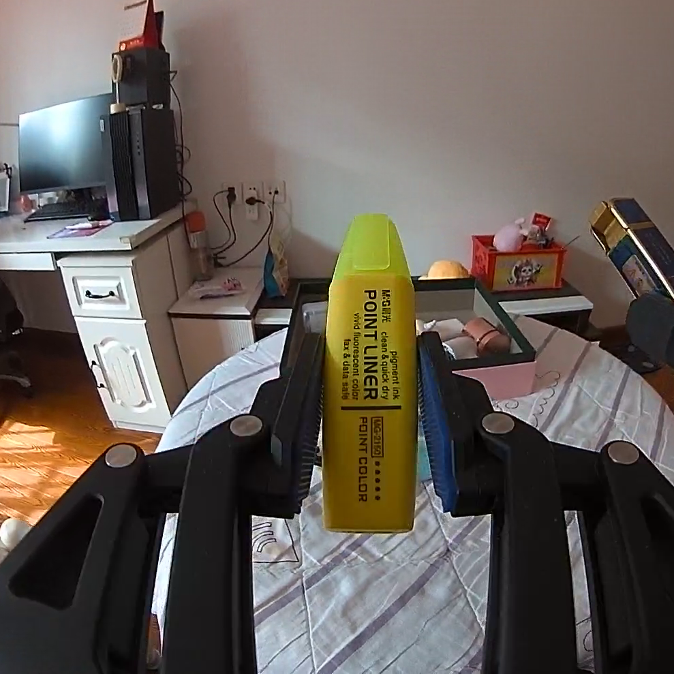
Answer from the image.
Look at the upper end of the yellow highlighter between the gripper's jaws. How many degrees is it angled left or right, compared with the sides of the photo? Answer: Right by 1°
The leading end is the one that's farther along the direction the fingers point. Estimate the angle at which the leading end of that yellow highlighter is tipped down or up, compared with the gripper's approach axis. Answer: Up by 41°
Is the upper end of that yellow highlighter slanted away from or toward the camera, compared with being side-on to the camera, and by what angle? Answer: Away from the camera by 17°
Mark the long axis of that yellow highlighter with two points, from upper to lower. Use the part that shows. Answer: <370, 214> and <366, 532>
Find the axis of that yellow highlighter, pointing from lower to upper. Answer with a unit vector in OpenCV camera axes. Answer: x=0.05, y=-0.94, z=0.34
